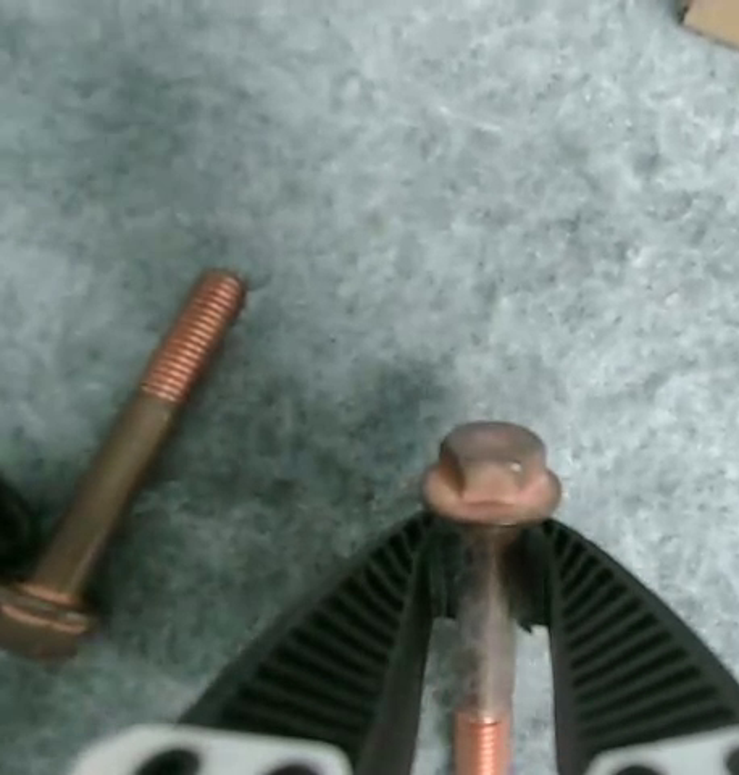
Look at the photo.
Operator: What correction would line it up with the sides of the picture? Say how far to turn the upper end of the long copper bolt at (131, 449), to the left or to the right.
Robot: turn it left by 28°
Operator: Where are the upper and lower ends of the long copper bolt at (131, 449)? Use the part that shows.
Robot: (229, 272) and (21, 654)
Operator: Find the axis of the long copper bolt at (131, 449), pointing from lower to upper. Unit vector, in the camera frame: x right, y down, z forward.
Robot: (0.39, -0.89, 0.23)
